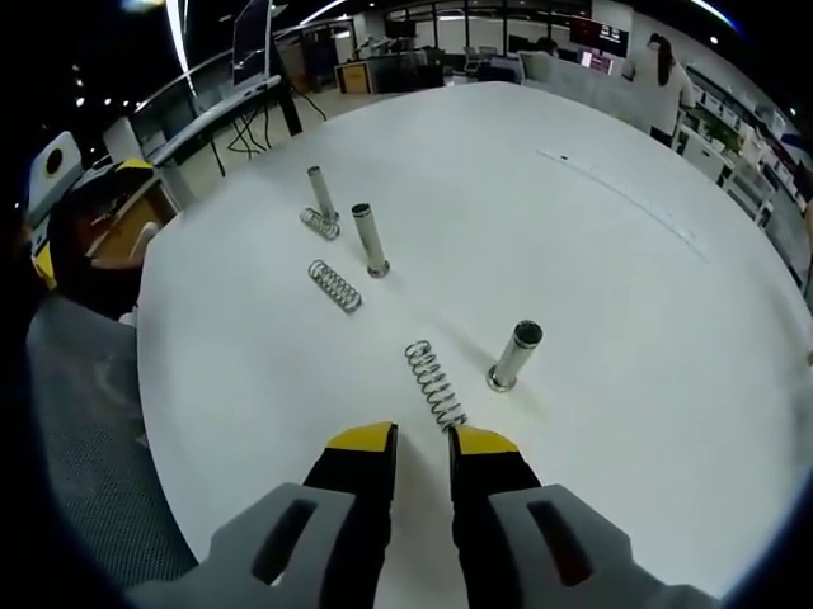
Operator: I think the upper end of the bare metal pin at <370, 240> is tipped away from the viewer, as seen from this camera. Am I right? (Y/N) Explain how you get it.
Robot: Ends: upper <359, 203>; lower <382, 277>
Axis, lower to upper (right, down, forward): x=-0.13, y=-0.55, z=-0.82
Result: N
